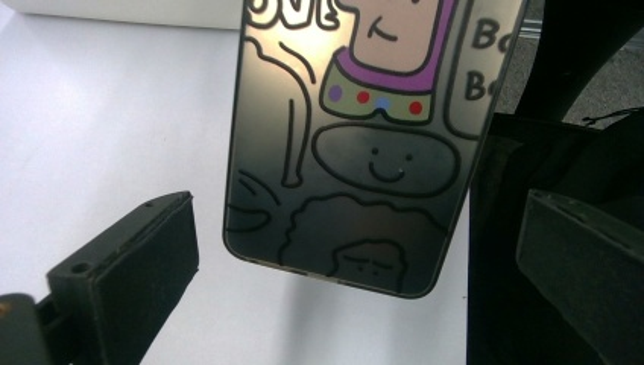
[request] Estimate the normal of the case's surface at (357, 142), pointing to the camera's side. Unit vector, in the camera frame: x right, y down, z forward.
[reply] [-0.13, 0.29, -0.95]
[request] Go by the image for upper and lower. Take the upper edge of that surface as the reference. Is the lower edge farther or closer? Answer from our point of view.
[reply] Farther.
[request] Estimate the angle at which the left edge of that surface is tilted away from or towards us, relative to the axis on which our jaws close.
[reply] Away by 7°.
